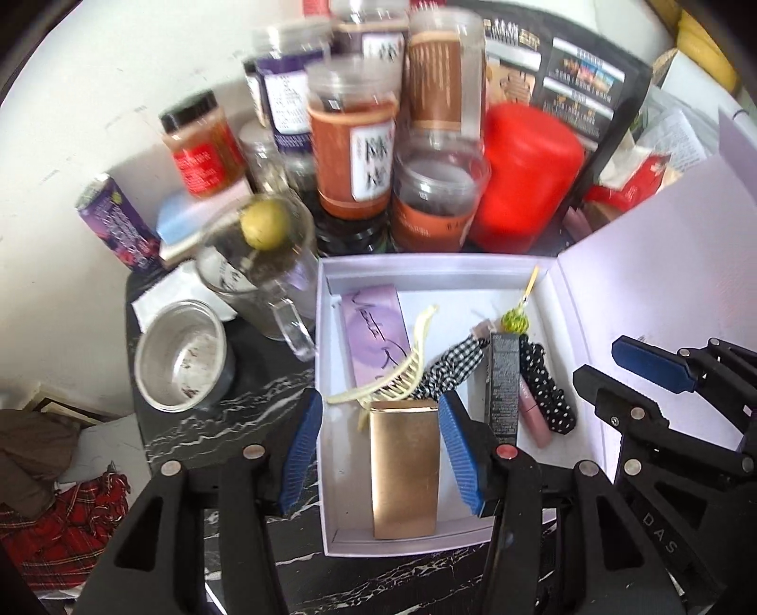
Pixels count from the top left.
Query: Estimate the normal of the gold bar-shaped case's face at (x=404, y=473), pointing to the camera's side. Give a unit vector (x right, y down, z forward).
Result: [-0.01, -0.15, -0.99]
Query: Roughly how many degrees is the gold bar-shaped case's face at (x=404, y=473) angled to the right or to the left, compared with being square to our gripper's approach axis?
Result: to the left by 2 degrees
